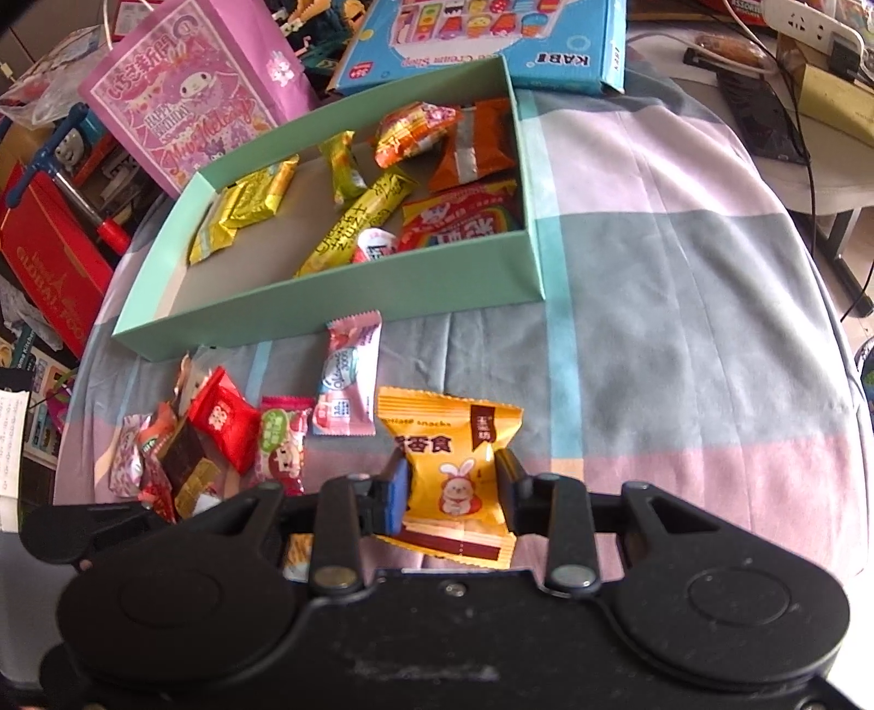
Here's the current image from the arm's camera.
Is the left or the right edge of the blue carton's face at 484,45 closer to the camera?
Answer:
right
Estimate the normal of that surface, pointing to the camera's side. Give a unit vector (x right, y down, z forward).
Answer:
(-0.38, -0.03, -0.92)
